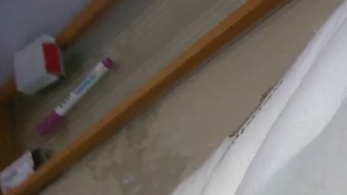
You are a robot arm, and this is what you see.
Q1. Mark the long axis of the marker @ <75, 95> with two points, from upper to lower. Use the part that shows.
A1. <110, 59> and <38, 133>

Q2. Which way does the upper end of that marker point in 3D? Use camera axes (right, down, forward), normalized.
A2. x=0.68, y=-0.63, z=-0.37

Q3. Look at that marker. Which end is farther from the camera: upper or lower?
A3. the lower end

